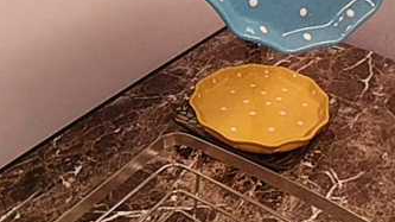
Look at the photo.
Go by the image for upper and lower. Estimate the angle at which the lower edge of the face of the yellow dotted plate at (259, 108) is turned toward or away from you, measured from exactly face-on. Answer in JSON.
{"direction": "toward", "degrees": 56}
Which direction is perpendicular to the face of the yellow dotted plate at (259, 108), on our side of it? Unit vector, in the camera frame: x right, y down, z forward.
(-0.07, -0.82, -0.57)
